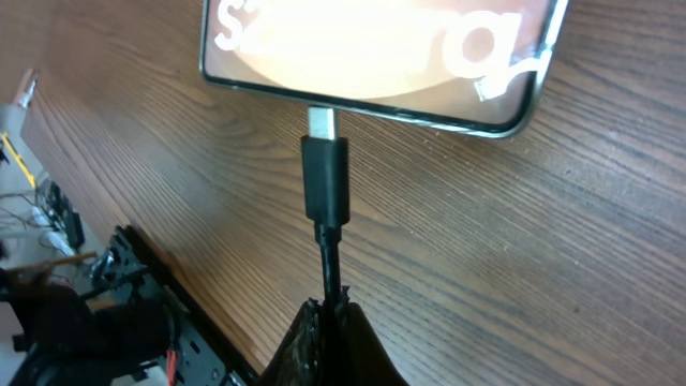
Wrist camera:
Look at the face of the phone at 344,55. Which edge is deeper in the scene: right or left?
Left.
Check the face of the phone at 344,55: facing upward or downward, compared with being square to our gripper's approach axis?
Up.
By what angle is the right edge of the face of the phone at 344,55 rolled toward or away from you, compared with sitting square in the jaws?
29 degrees toward.
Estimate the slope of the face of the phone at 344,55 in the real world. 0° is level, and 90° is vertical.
12 degrees.
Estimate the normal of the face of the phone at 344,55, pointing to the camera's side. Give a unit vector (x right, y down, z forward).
(-0.48, 0.15, -0.86)
